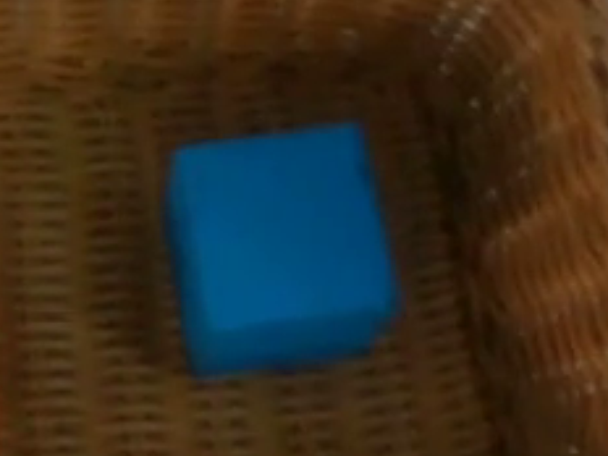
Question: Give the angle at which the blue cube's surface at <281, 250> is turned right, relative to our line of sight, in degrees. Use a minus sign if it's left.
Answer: 9

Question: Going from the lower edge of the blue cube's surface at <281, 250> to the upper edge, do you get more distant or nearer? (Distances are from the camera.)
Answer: More distant.

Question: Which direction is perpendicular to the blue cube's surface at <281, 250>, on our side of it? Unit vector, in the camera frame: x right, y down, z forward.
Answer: x=0.17, y=-0.32, z=-0.93

